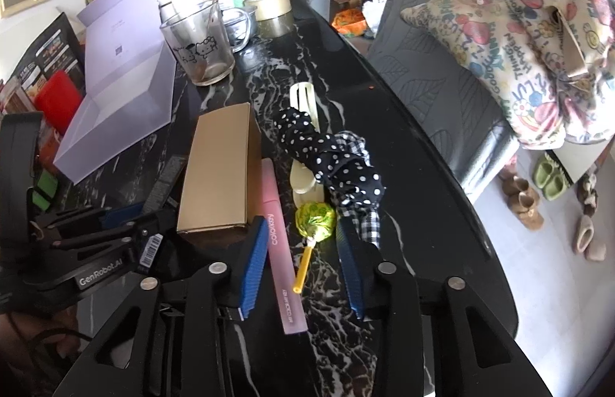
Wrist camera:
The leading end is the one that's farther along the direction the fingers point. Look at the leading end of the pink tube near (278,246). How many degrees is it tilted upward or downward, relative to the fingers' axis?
37 deg upward.
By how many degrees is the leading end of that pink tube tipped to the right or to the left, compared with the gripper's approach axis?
14 deg to the left.
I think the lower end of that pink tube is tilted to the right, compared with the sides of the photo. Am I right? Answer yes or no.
Yes.
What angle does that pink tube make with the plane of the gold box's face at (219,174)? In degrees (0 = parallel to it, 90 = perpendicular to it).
1 deg.
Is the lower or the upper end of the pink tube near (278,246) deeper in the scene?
The upper end.
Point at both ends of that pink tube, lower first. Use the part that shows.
(295,333) and (265,158)
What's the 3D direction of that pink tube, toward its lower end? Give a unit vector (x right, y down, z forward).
[0.21, 0.86, -0.46]
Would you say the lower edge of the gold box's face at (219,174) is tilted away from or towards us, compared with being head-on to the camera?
Towards us.
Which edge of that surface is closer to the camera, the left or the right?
The right edge.
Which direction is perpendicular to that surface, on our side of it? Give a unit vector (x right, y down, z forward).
[-0.15, -0.46, -0.88]
